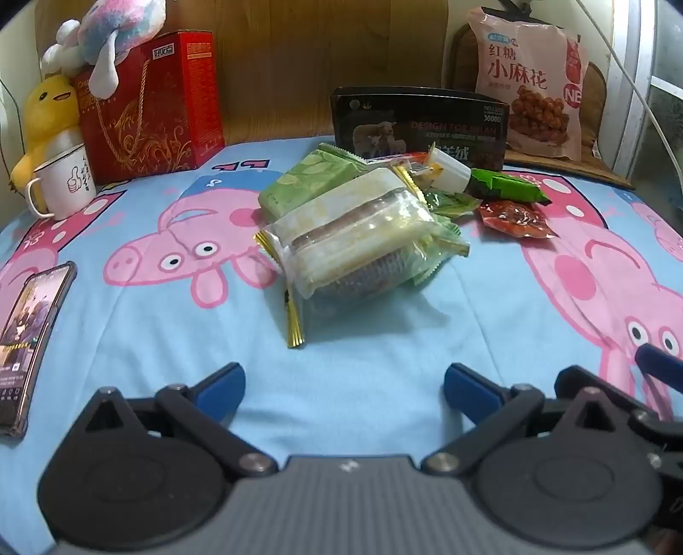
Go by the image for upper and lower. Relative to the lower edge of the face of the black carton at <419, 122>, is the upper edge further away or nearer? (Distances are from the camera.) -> nearer
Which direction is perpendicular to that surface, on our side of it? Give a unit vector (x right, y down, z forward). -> (-0.01, 0.60, -0.80)
